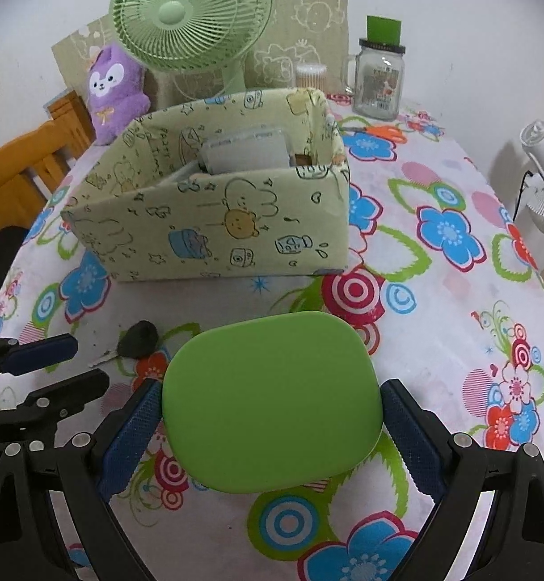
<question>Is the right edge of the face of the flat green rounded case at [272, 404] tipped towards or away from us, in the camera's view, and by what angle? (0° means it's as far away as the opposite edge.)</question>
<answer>0°</answer>
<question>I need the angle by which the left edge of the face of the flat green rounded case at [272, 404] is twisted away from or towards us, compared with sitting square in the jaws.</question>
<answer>1° away from us</answer>
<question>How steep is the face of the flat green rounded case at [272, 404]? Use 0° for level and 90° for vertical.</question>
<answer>6°</answer>
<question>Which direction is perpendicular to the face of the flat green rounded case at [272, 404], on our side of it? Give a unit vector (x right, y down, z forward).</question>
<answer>(-0.01, -0.47, -0.88)</answer>
